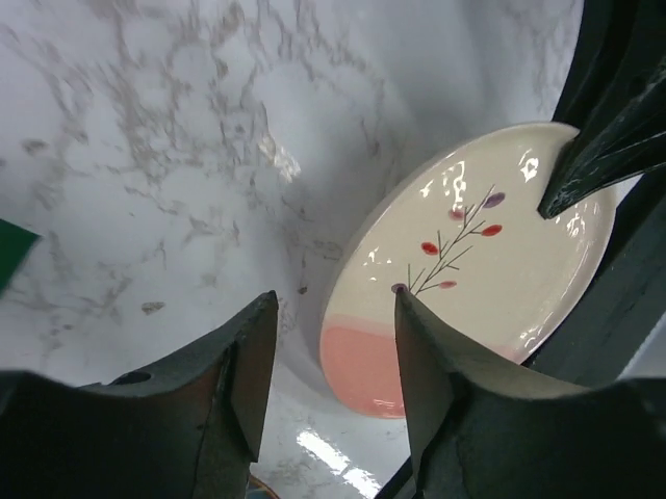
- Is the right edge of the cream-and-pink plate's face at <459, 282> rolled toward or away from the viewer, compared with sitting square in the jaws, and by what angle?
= away from the viewer by 24 degrees
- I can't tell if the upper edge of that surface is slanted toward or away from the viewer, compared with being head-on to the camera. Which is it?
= toward the viewer
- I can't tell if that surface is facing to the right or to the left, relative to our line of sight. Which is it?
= to the right
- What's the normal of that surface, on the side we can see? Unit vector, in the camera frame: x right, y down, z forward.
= x=0.39, y=0.42, z=-0.82
